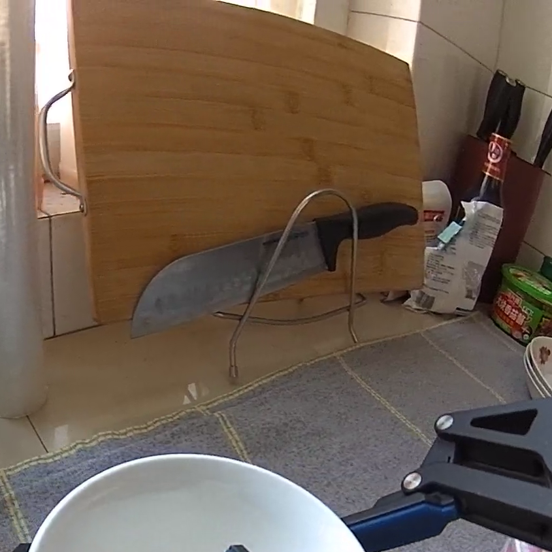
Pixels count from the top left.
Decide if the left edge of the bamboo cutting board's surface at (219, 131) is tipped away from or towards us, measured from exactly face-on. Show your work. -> Normal (right, down, forward): [0.63, 0.07, -0.78]
Result: towards
